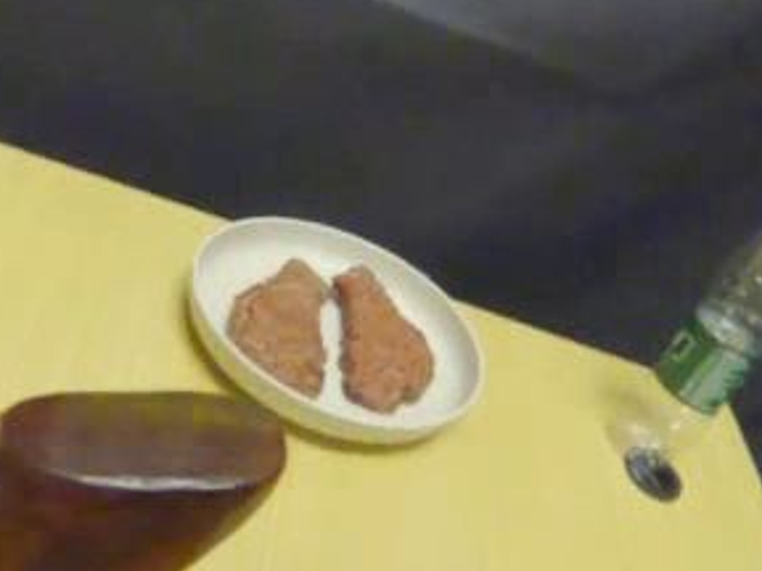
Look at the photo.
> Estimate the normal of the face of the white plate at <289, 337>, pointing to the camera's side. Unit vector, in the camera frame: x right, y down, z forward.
x=0.40, y=-0.75, z=-0.52
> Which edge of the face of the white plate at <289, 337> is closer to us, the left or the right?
left
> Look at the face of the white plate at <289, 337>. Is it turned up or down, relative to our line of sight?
up
